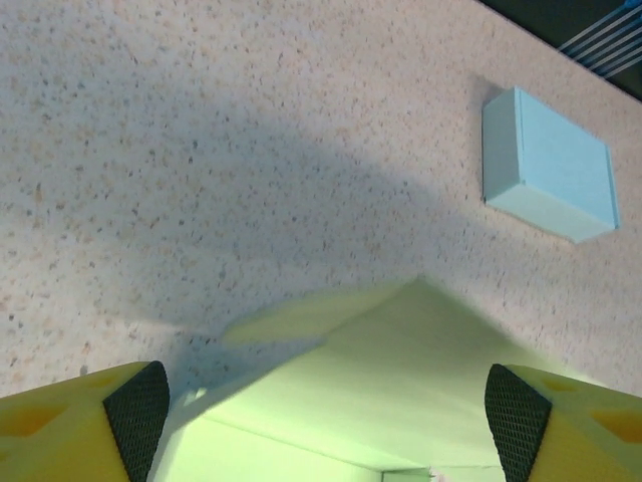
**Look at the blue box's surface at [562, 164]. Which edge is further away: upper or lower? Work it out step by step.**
Normal (right, down, forward): x=0.46, y=-0.22, z=-0.86
Result: The upper edge

